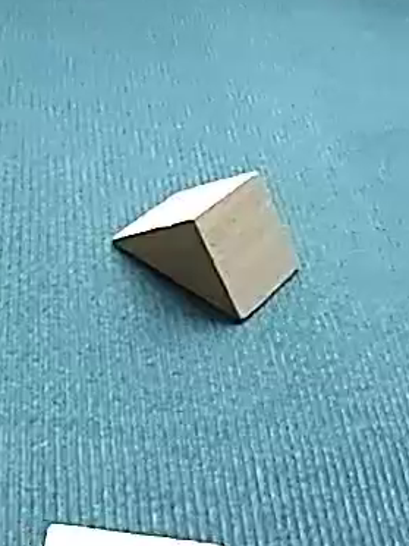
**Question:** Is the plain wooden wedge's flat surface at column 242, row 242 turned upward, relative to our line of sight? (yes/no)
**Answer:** yes

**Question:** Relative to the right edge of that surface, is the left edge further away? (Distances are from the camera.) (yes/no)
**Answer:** no

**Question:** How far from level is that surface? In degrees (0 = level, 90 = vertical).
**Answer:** 45 degrees

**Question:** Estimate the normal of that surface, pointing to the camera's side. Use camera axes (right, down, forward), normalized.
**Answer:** [0.72, -0.17, -0.68]

